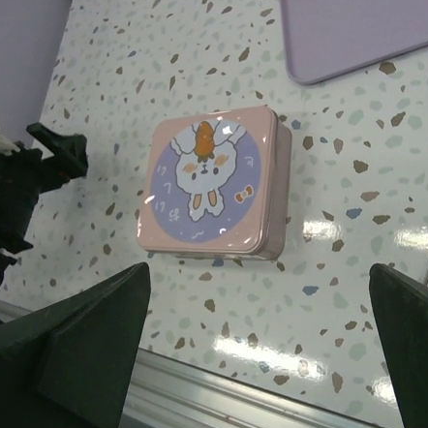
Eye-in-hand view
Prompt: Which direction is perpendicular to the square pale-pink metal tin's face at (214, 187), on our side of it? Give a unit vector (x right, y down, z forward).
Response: x=-0.53, y=-0.26, z=-0.81

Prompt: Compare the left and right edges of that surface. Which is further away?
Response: left

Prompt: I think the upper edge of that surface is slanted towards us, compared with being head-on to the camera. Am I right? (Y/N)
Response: N

